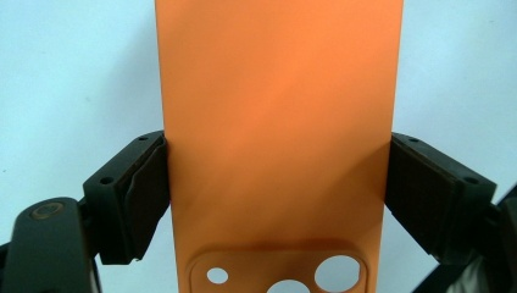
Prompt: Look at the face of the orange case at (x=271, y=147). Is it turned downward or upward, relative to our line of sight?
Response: Down.

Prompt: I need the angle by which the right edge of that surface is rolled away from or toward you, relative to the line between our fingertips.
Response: 0°.

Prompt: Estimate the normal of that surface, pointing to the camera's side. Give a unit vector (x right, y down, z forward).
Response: [0.01, 0.20, -0.98]

